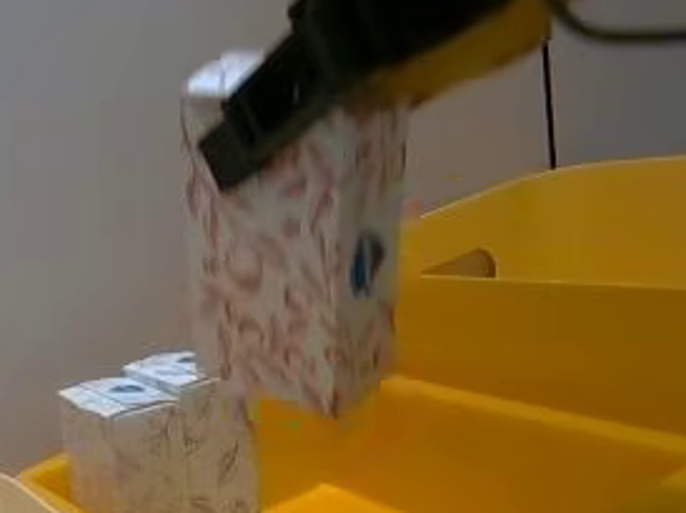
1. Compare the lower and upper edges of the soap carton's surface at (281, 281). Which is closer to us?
Upper.
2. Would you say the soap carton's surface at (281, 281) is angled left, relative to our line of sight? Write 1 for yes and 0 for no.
1
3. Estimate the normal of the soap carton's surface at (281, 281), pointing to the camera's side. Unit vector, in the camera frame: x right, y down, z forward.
x=-0.61, y=0.29, z=-0.74
